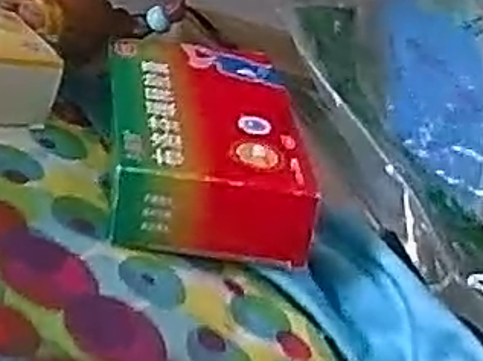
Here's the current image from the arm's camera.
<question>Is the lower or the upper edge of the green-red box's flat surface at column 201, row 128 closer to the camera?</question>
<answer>lower</answer>
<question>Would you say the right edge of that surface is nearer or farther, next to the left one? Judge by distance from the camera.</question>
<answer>farther</answer>
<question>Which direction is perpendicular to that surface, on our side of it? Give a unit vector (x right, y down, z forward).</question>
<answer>(0.18, -0.85, -0.50)</answer>
